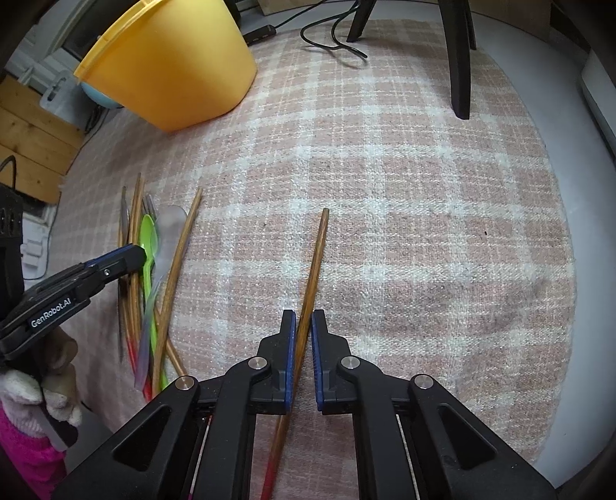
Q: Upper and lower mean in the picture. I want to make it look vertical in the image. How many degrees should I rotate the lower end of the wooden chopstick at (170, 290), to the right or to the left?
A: Turn it 12 deg right
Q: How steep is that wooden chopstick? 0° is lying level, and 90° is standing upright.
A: 2 deg
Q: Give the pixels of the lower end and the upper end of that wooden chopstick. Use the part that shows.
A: (155, 396) and (201, 188)
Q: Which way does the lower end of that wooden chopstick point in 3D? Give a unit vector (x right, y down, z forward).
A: x=-0.23, y=0.95, z=-0.19
